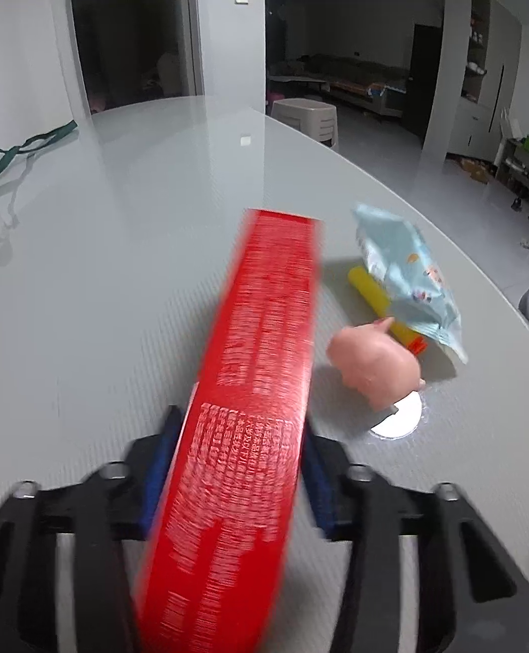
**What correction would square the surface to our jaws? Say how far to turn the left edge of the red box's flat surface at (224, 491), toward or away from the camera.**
turn it 1 deg away from the camera

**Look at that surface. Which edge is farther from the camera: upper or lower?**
upper

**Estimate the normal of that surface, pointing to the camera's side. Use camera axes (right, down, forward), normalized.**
(0.09, -0.64, -0.77)

